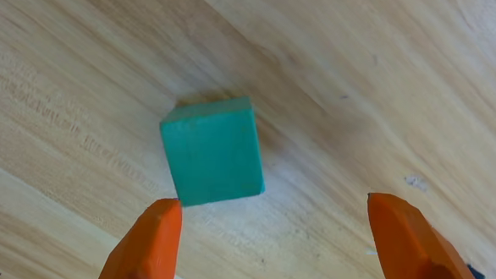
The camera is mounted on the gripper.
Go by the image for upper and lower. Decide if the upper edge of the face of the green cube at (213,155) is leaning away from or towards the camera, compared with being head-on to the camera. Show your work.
Normal (right, down, forward): (0.05, 0.23, -0.97)
Result: Towards
